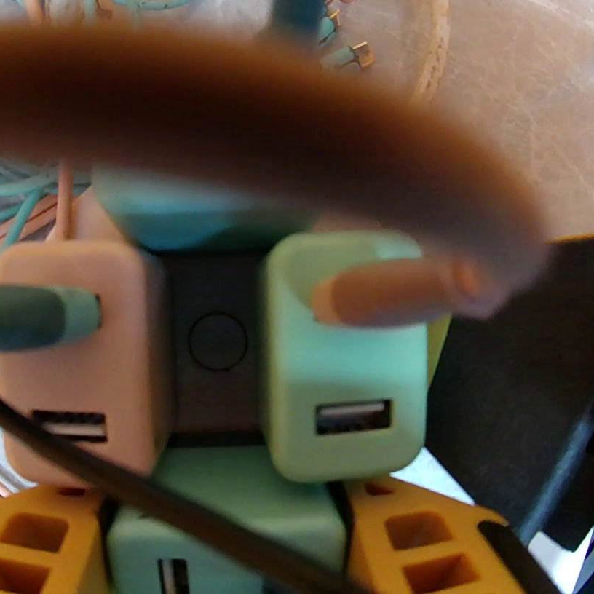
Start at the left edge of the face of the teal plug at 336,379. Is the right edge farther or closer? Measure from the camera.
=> farther
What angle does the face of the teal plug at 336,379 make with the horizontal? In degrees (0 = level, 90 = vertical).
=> 1°
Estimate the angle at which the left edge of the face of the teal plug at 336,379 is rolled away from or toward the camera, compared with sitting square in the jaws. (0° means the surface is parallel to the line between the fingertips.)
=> away from the camera by 4°
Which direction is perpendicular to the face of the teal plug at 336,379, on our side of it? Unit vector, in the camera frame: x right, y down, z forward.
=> [0.16, 0.01, -0.99]
